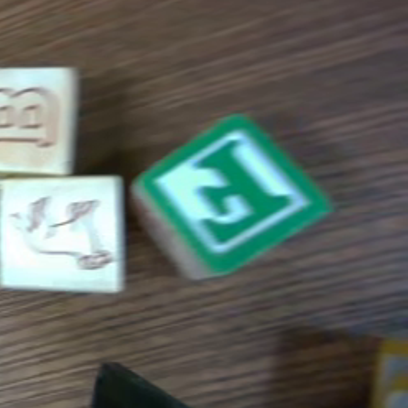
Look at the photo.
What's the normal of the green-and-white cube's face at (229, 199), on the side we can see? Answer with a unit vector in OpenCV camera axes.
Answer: (0.16, -0.17, -0.97)
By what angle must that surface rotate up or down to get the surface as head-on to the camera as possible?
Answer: turn it down by 10 degrees
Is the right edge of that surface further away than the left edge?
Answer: yep
